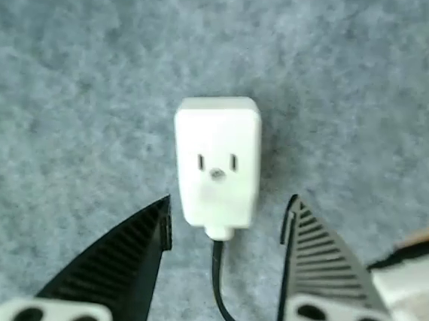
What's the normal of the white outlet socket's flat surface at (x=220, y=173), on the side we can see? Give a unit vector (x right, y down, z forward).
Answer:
[-0.02, 0.48, -0.88]
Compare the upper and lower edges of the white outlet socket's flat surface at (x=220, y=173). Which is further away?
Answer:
lower
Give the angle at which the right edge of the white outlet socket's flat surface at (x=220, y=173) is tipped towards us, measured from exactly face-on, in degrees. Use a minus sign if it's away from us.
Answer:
0
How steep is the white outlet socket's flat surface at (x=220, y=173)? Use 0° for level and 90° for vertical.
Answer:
6 degrees
